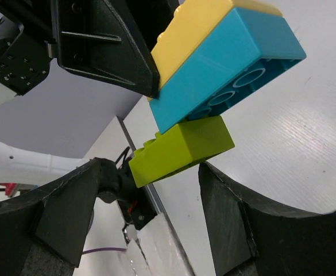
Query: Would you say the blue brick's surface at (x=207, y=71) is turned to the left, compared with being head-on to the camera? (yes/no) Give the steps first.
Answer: Normal (right, down, forward): (-0.79, 0.19, -0.58)
Result: Yes.
